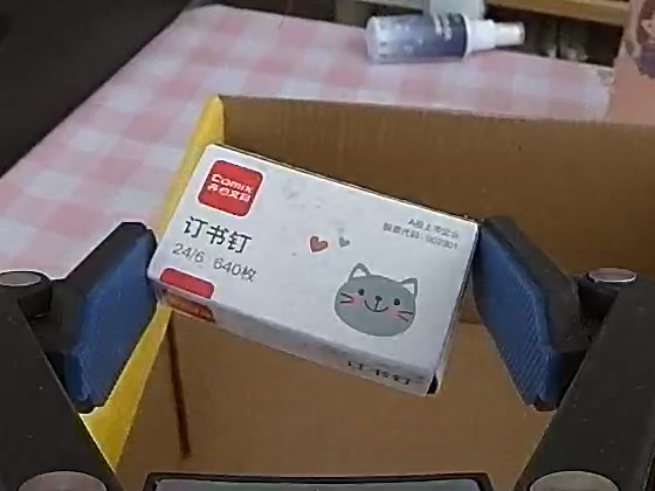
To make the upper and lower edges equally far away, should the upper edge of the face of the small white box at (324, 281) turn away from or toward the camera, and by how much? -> turn it 26 degrees toward the camera
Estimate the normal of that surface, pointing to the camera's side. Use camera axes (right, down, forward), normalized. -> [0.01, -0.47, -0.88]
